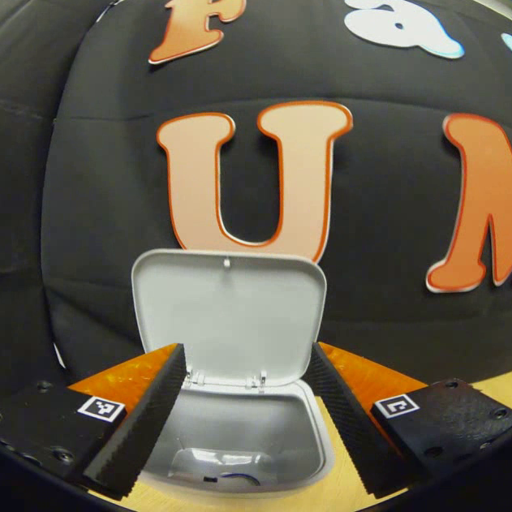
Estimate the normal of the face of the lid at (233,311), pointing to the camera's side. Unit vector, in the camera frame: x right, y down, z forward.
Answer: [0.00, 0.28, -0.96]
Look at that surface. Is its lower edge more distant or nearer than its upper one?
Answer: more distant
